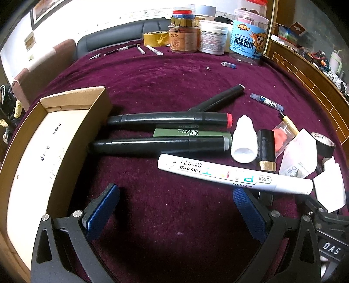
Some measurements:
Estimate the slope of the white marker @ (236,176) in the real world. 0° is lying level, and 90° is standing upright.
11 deg
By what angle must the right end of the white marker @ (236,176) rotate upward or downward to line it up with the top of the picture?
Turn it 10 deg upward
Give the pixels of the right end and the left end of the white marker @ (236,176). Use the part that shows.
(312,187) and (158,160)
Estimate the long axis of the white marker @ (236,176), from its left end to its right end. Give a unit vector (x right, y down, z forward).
(0.93, 0.15, -0.35)
